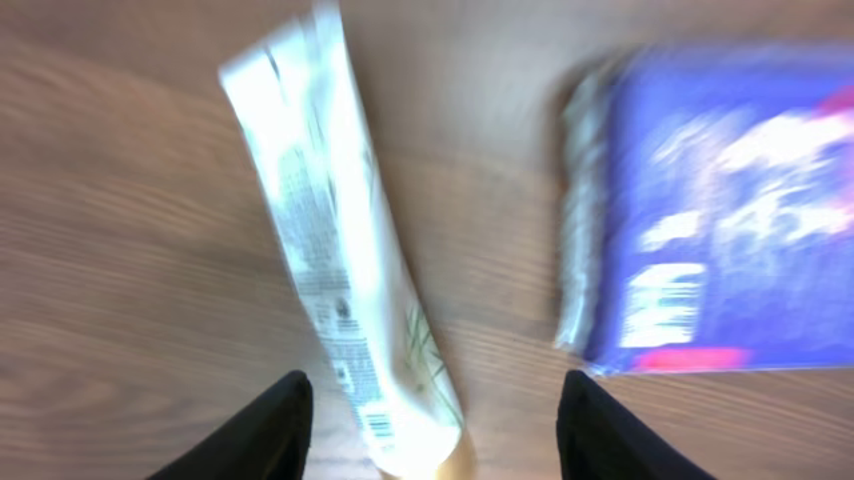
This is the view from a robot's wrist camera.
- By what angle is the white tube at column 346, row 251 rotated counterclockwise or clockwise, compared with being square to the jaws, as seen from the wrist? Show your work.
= Ends: upper column 261, row 20; lower column 428, row 471
Axis, lower to upper (right, down, forward): [-0.32, -0.94, -0.13]
Fingers: [0.01, -0.44, 0.90]
Result: 20° CCW
